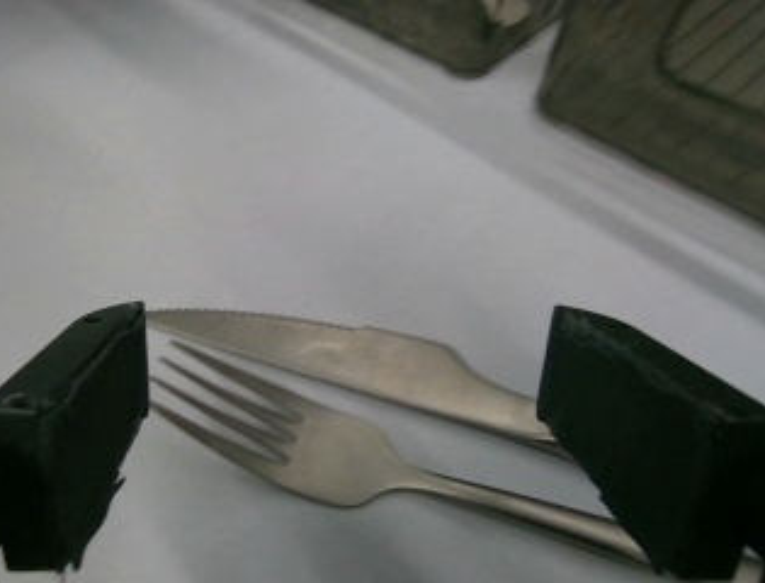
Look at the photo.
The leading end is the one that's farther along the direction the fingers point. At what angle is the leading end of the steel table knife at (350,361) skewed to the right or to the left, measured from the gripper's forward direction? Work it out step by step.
Ends: left (150,308); right (572,419)
Axis, right to left (right, down, forward): x=-0.97, y=-0.22, z=0.13
Fingers: x=-0.17, y=-0.31, z=0.94
Result: 69° left
